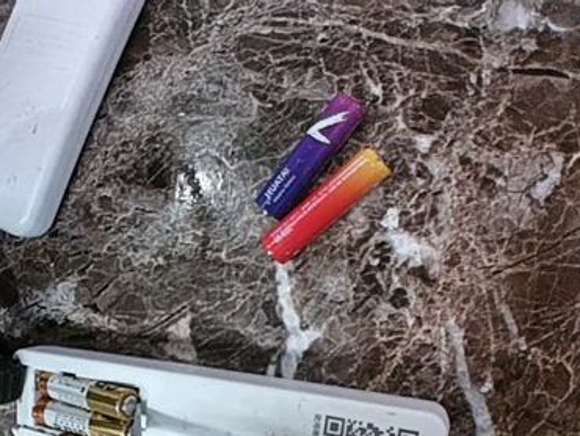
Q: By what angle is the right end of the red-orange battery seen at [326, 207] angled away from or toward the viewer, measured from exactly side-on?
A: 4 degrees toward.
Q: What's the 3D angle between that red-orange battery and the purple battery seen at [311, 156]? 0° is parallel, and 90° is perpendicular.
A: 10 degrees.
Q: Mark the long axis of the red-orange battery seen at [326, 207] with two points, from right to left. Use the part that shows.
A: [380, 158] and [271, 255]
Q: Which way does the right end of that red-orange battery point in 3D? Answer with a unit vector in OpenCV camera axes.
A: [0.74, -0.66, -0.12]
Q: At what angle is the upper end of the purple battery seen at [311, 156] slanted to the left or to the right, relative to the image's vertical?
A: 37 degrees right.
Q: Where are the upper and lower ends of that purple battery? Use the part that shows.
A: [354, 98] and [268, 213]
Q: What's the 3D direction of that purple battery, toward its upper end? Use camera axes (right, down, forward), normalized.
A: [0.61, -0.79, -0.09]
